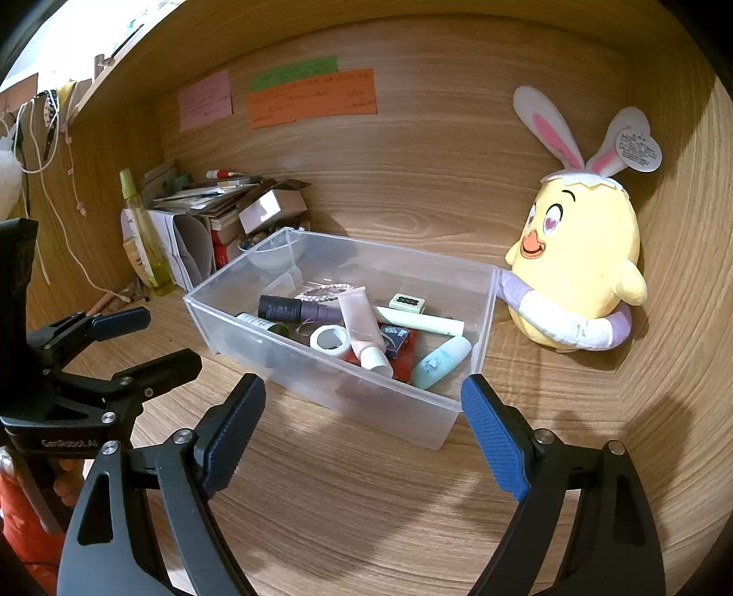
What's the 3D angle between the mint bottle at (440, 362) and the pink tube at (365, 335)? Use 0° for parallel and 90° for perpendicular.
67 degrees

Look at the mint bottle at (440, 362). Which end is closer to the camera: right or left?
the left end

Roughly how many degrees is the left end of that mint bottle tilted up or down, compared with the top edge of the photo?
down by 39 degrees

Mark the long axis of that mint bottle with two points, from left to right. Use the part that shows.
(411, 384) and (467, 340)

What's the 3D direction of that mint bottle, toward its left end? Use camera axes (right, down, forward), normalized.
[-0.80, 0.43, -0.43]

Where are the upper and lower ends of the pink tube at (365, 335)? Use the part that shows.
(348, 288) and (382, 381)

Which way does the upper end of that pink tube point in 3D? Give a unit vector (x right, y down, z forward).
[-0.20, -0.39, 0.90]

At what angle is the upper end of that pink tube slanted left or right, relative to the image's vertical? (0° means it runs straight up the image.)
left by 21 degrees

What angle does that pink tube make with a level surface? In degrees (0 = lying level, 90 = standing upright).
12 degrees

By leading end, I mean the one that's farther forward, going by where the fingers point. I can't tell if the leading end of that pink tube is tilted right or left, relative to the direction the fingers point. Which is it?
left

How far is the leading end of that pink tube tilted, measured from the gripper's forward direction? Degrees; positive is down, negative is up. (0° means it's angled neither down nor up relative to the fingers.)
-10

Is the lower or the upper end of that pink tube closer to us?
the lower end

